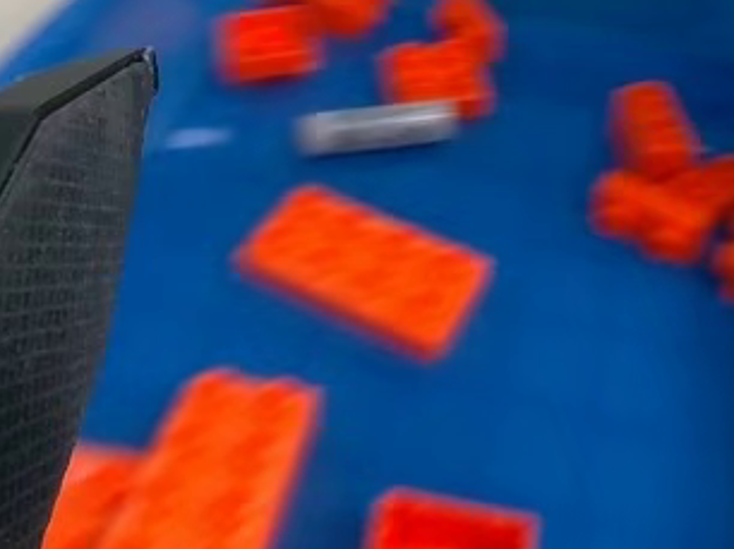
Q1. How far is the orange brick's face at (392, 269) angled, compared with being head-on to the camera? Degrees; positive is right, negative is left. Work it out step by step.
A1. Normal (right, down, forward): x=-0.06, y=-0.61, z=-0.79
Result: -3

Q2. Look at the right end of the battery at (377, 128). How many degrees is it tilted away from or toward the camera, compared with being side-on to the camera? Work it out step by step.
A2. Ends: right (458, 119); left (296, 138)
Axis, left to right (right, down, forward): x=0.99, y=-0.13, z=0.11
Result: 8 degrees away

